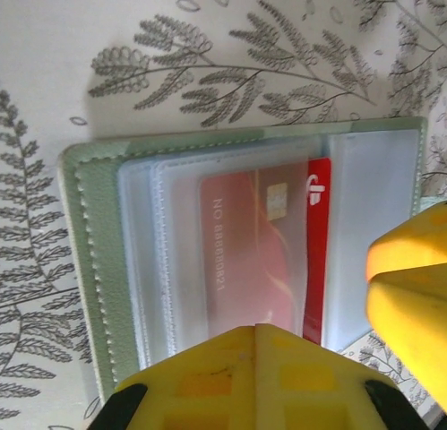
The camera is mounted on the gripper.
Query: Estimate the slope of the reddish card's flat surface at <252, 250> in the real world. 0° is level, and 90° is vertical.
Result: 2°
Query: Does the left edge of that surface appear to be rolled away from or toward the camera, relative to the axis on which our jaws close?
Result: Toward the camera
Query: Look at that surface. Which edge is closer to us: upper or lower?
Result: The upper edge
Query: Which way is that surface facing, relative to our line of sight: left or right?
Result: Right
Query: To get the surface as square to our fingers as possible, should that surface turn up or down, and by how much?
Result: Turn it 10° down
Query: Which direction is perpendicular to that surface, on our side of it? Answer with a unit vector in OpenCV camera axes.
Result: [0.58, 0.19, -0.79]
